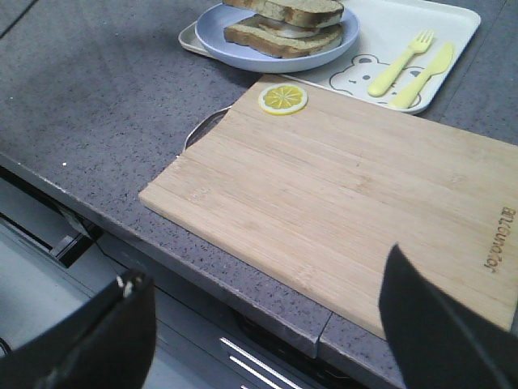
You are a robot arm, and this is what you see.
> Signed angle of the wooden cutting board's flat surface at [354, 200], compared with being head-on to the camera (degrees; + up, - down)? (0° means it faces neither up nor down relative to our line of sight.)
38
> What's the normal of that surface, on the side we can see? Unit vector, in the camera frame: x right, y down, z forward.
[-0.09, -0.63, -0.77]
